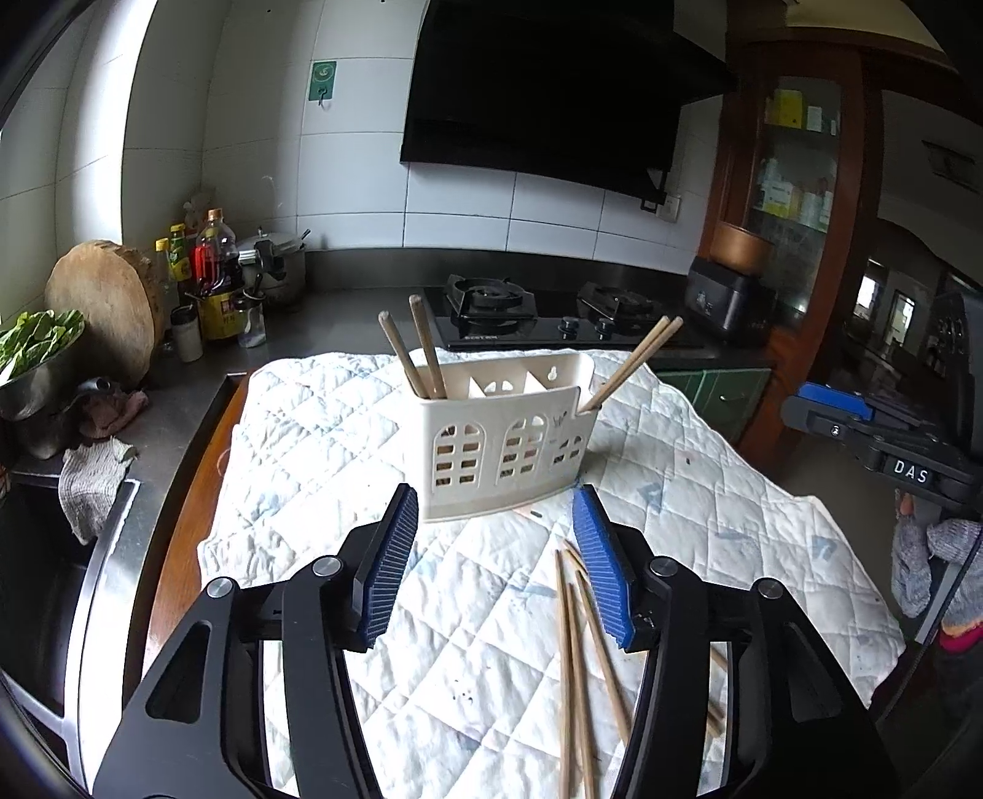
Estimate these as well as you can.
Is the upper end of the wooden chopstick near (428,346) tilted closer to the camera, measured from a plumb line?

yes

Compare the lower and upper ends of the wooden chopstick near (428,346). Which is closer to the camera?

upper

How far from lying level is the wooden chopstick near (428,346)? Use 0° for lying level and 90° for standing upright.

62°

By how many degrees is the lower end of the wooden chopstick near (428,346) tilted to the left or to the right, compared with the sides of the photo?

right by 15°

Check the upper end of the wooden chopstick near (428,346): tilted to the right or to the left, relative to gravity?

left

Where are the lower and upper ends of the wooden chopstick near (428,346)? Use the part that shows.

(442,399) and (414,294)

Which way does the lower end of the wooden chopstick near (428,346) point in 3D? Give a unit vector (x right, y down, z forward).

[0.04, 0.52, 0.85]

